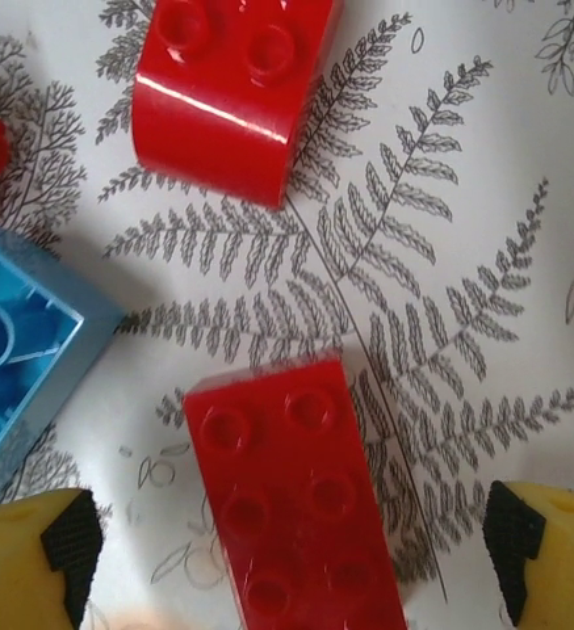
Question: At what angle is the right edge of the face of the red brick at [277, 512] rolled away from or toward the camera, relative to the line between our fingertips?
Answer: Toward by 3°.

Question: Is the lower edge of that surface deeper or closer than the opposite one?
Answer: Deeper.

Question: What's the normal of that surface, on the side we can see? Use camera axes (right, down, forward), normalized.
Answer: (-0.04, 0.07, -1.00)

